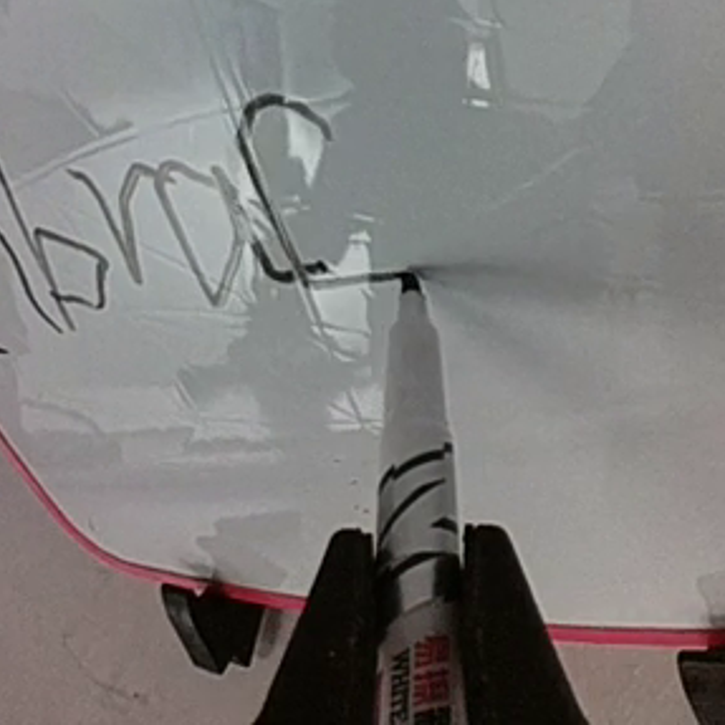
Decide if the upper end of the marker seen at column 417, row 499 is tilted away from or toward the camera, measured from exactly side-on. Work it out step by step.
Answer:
Ends: upper column 413, row 274; lower column 422, row 724
Axis, lower to upper (right, down, forward): (0.04, -0.54, 0.84)
Result: Away from the camera.
